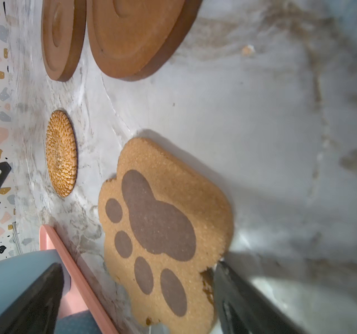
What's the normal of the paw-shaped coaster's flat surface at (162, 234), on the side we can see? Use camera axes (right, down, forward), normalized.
x=-0.59, y=0.10, z=-0.80

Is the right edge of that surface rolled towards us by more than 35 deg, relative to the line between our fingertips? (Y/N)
Y

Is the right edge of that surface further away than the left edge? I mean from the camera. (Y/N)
N

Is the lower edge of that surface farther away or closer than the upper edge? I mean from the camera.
farther away

